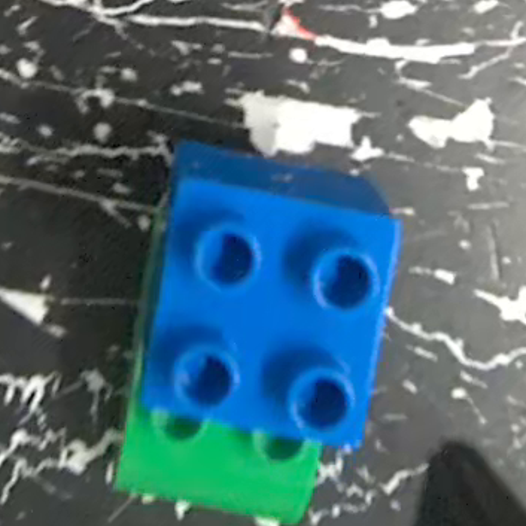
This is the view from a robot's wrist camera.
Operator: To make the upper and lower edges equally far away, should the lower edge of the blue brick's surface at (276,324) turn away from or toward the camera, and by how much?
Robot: Turn it 21 degrees toward the camera
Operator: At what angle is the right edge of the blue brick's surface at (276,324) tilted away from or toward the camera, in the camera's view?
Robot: 5 degrees away from the camera
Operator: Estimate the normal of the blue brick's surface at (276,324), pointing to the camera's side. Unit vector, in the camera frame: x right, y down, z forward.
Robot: (0.07, 0.31, -0.95)
